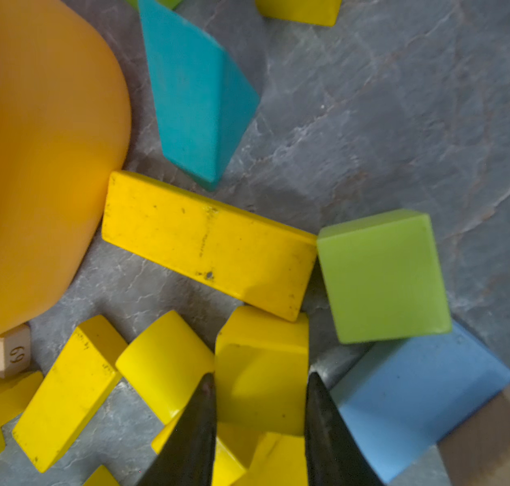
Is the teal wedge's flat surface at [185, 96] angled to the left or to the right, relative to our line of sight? Left.
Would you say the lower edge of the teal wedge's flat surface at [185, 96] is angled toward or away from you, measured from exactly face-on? Away.
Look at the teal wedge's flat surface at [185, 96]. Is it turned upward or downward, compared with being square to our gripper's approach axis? Down.
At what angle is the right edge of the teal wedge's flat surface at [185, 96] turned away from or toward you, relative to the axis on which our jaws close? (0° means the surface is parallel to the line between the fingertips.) 31° toward.
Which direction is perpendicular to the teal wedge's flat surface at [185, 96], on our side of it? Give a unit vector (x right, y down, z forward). [-0.53, 0.70, -0.48]
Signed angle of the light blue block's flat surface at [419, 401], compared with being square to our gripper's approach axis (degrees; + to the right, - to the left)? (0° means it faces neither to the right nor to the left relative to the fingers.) -16
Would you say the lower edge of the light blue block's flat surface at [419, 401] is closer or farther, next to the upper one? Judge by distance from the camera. Farther.
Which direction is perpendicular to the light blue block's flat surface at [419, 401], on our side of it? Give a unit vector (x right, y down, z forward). [-0.27, 0.15, -0.95]
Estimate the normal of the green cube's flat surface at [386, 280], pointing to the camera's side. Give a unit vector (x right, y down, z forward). [-0.29, 0.15, -0.94]
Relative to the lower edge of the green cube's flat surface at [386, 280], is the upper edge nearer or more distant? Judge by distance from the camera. Nearer.
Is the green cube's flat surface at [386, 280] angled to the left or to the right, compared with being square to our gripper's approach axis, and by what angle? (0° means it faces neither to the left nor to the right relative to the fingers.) 17° left.
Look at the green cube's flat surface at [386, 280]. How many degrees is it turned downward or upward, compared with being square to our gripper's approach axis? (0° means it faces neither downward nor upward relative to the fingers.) 18° up.
